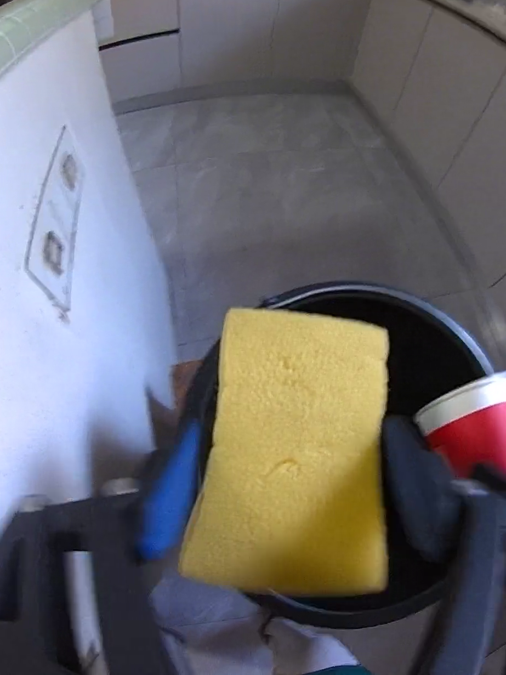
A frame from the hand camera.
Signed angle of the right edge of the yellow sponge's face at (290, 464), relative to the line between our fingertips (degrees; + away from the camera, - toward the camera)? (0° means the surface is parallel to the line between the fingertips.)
2
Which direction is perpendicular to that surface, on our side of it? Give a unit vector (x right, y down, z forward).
[-0.04, -0.42, -0.90]
